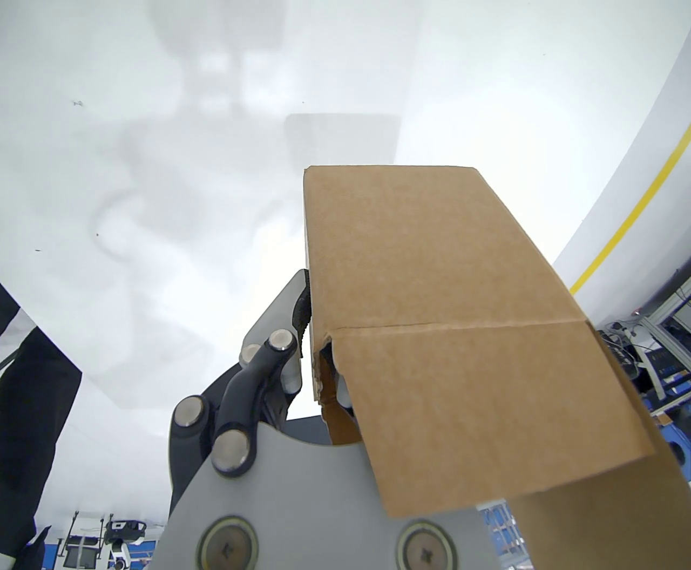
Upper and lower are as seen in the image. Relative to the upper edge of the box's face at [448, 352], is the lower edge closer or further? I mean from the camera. closer
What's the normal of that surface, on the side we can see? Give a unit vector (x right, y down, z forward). (0.05, -0.54, -0.84)
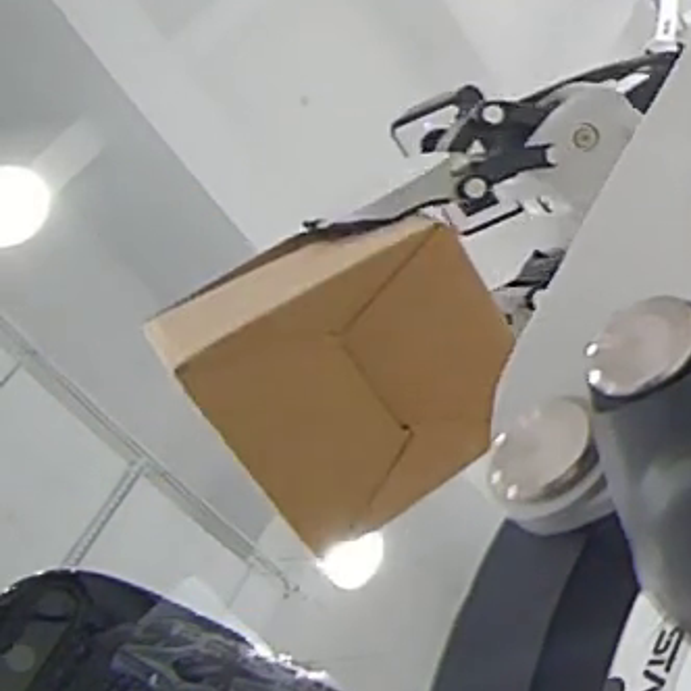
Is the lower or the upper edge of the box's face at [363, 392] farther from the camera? lower
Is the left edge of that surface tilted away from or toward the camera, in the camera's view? toward
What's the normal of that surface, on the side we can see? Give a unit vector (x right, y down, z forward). (0.24, 0.18, -0.95)
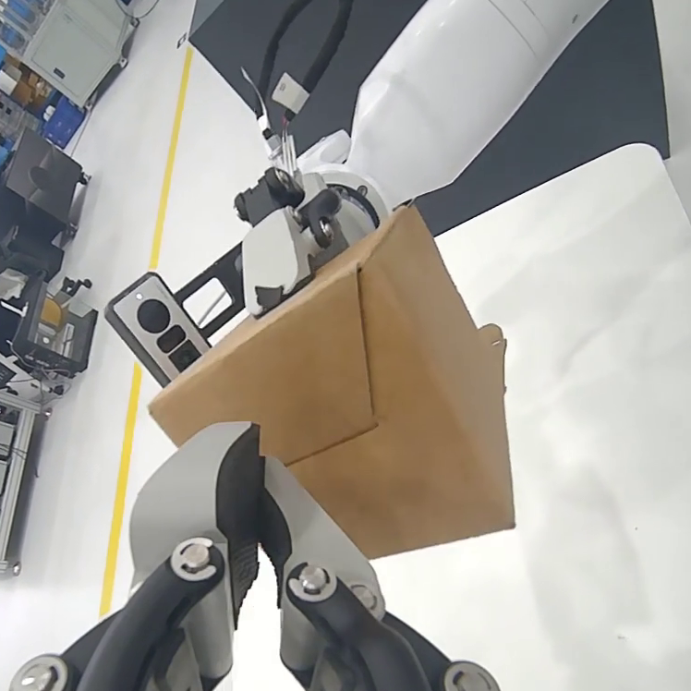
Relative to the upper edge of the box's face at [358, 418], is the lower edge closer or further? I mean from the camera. further
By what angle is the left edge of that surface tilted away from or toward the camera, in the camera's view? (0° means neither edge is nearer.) 8 deg away
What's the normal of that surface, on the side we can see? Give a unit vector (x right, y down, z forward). (-0.15, 0.27, -0.95)
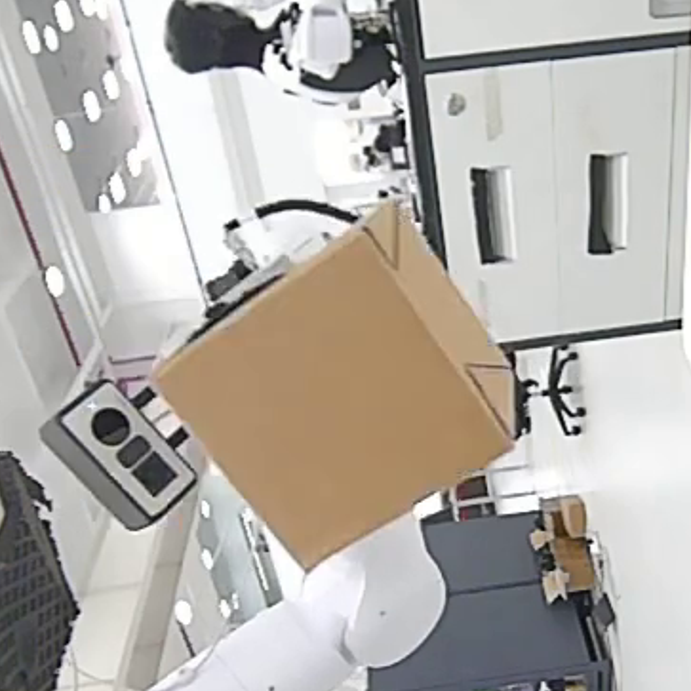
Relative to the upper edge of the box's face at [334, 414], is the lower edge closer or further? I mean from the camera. further
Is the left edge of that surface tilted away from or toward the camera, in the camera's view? away
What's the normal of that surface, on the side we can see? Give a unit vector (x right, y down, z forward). (-0.16, 0.29, -0.94)
